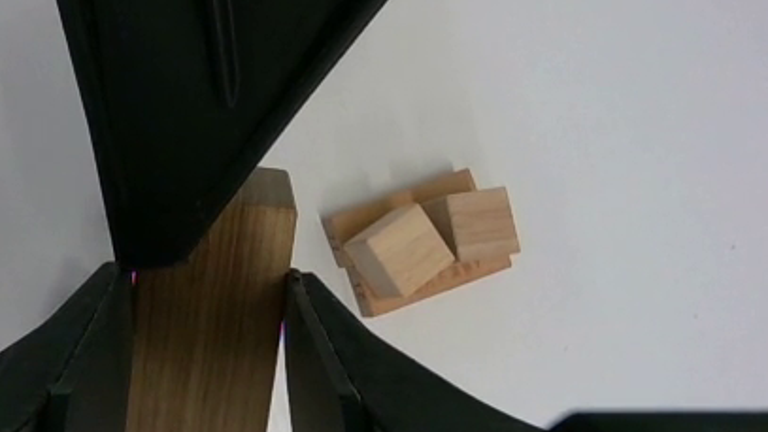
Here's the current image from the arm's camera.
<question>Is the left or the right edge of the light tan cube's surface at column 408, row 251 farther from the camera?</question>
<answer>Right</answer>
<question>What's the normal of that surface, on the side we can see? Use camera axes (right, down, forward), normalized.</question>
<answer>(0.38, -0.10, -0.92)</answer>
